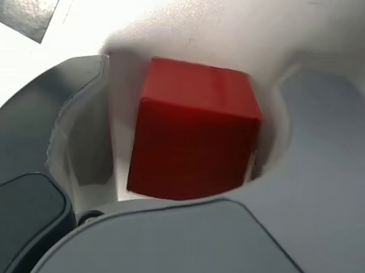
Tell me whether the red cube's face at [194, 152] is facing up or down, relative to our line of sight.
Down
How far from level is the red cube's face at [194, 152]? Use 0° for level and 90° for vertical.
8°
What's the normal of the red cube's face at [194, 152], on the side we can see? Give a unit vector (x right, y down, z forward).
x=0.01, y=0.41, z=-0.91
